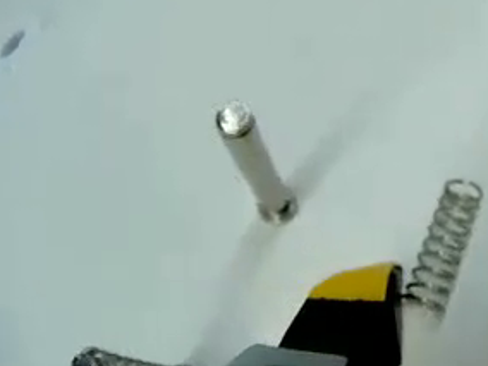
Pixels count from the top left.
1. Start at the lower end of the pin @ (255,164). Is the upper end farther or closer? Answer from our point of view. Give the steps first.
Ends: upper (227,104); lower (286,221)
Axis, lower to upper (right, down, forward): (-0.30, -0.47, -0.83)
Result: closer
